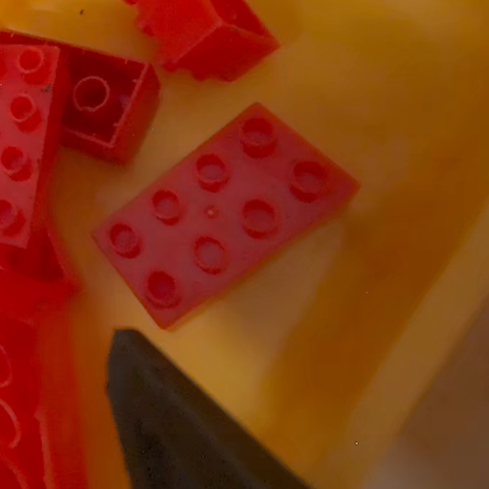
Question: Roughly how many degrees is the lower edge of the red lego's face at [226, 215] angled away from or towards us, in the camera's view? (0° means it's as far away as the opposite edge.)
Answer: 12 degrees towards

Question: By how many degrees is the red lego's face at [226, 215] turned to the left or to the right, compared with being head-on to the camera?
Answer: 1 degree left

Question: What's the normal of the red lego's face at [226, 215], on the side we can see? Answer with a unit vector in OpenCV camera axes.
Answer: [0.01, -0.17, -0.99]

